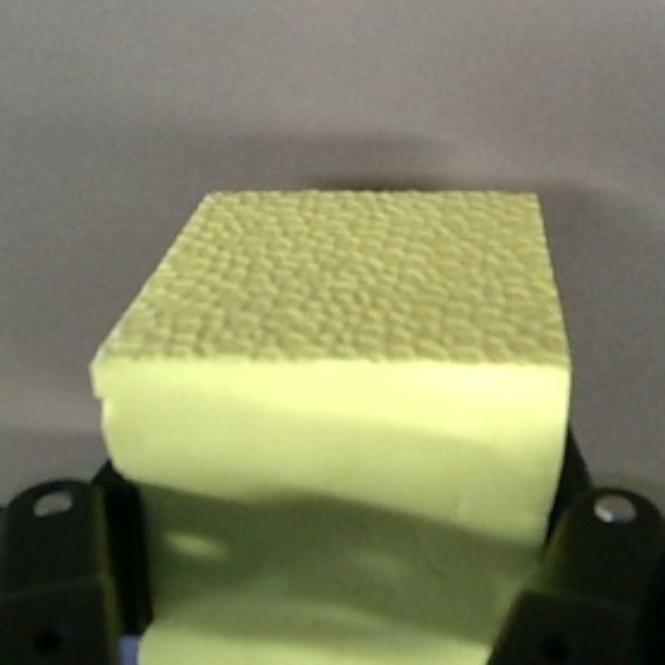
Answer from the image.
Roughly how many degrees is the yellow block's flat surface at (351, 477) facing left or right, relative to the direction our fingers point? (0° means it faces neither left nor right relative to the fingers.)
Left by 2 degrees
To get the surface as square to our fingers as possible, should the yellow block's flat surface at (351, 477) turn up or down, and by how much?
Turn it up by 14 degrees
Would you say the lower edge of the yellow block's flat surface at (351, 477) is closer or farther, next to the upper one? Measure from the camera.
Farther
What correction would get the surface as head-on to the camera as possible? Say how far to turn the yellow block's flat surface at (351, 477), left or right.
Turn it right by 7 degrees
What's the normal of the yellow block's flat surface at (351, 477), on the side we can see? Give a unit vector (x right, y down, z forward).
x=-0.11, y=0.54, z=-0.83
